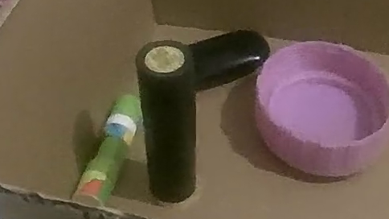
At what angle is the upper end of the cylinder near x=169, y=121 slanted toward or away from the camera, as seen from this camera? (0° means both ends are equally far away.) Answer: toward by 44°
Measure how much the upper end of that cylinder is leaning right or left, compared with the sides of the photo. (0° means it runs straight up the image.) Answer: left by 2°
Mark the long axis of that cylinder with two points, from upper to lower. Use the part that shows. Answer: x=165, y=40 and x=171, y=202
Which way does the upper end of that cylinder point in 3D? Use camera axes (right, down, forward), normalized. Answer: [0.00, -0.74, -0.67]
